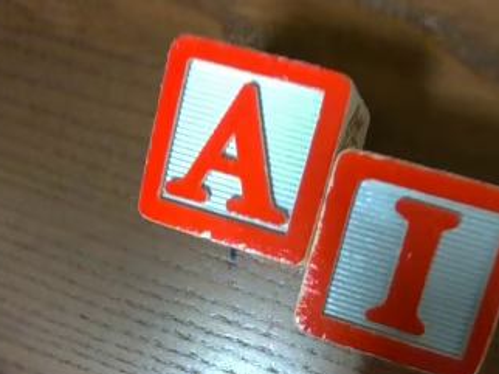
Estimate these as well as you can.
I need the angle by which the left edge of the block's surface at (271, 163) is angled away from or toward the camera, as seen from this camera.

16° away.

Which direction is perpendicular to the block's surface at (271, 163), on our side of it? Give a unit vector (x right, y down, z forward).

(-0.32, -0.01, -0.95)

